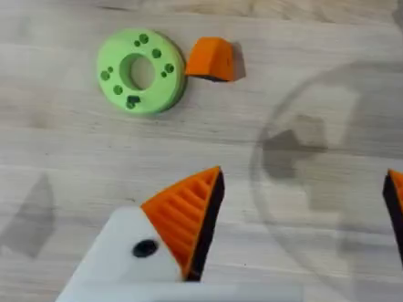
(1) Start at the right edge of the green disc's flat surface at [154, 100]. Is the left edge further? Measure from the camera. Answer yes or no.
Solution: Yes.
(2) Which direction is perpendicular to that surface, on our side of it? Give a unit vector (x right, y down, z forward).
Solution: [-0.31, 0.15, -0.94]
